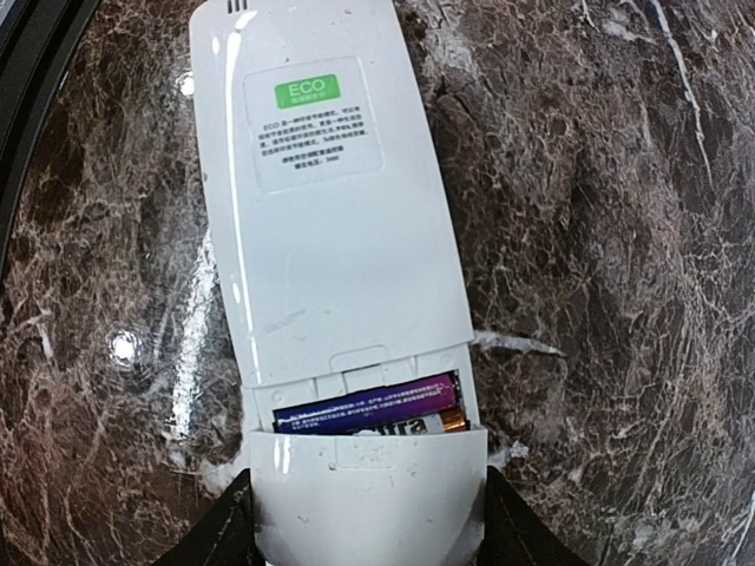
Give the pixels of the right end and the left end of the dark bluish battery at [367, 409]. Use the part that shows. [458, 388] and [275, 426]
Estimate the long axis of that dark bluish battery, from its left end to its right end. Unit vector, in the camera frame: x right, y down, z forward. x=0.98, y=-0.19, z=0.09
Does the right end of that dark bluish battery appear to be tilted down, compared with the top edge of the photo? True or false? false
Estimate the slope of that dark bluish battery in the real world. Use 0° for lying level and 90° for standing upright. 0°
